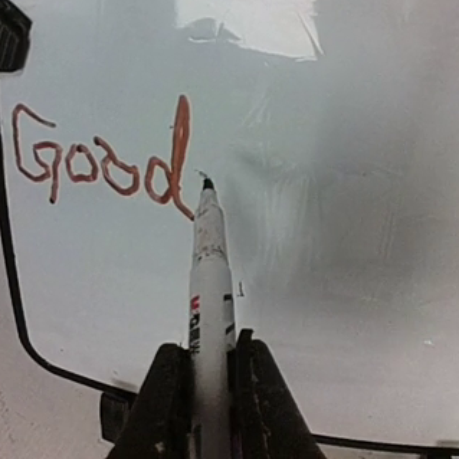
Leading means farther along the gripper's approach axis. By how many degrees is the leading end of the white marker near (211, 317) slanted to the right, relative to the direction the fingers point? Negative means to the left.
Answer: 0
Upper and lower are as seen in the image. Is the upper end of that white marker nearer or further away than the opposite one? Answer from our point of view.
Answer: further away
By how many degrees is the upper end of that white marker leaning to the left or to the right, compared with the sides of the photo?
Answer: 0°
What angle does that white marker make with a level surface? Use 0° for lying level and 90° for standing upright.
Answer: 25°
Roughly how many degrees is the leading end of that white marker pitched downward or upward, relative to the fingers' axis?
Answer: downward by 4°
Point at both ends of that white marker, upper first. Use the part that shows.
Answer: (210, 177) and (211, 458)
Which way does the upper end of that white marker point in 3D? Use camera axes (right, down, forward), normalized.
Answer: [-0.03, -0.59, 0.81]
